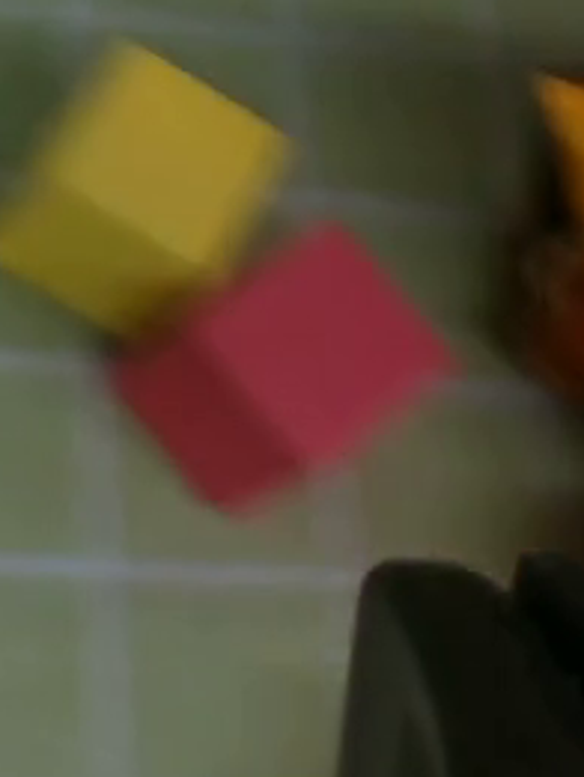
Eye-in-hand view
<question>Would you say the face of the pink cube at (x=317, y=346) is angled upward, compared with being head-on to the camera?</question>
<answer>yes</answer>
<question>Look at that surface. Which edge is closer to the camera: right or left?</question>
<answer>left</answer>
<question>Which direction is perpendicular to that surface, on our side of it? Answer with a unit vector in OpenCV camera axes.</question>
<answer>x=0.46, y=-0.33, z=-0.82</answer>
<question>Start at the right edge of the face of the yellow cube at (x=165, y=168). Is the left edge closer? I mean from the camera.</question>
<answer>yes</answer>
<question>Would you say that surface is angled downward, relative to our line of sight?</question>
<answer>no</answer>
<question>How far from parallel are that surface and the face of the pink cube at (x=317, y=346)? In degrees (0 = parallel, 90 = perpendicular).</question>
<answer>0 degrees</answer>
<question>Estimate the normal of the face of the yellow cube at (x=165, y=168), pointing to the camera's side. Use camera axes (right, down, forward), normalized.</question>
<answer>x=0.46, y=-0.33, z=-0.83</answer>
